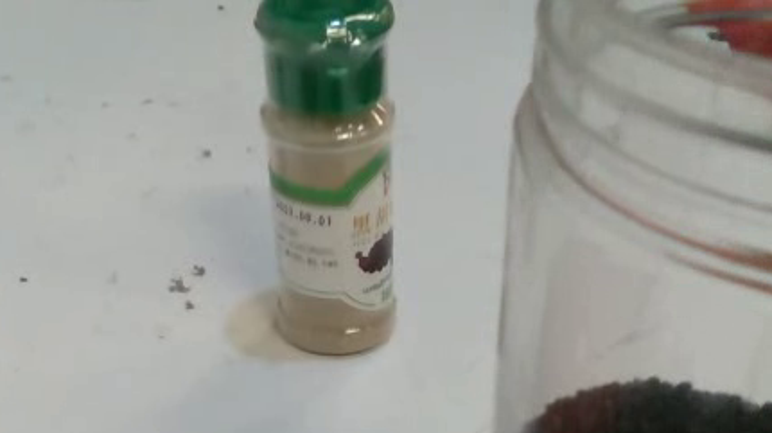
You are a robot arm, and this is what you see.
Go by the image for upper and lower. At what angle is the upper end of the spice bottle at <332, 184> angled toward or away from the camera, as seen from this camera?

toward the camera by 29°

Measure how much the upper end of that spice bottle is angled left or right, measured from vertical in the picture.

left by 3°

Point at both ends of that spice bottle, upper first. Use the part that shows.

<324, 0> and <340, 353>

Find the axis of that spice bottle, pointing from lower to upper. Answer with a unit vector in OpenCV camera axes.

x=0.00, y=-0.86, z=-0.50

